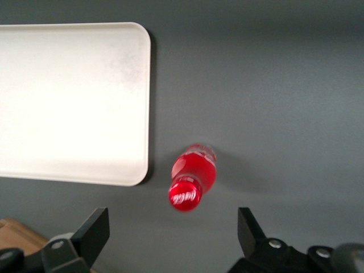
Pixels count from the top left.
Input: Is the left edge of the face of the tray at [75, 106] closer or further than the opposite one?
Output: Further
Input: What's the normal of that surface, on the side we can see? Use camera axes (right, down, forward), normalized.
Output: [-0.11, 0.07, -0.99]
